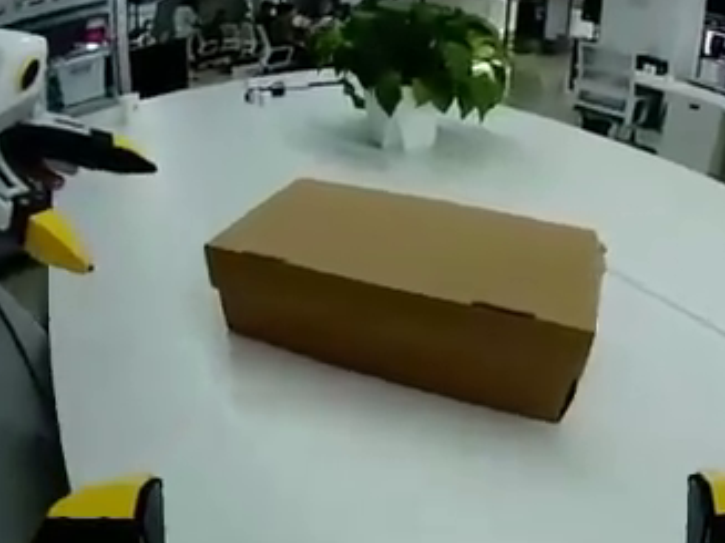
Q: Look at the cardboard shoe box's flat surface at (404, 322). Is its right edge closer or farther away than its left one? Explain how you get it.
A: Normal (right, down, forward): [-0.42, 0.51, -0.75]
Result: closer
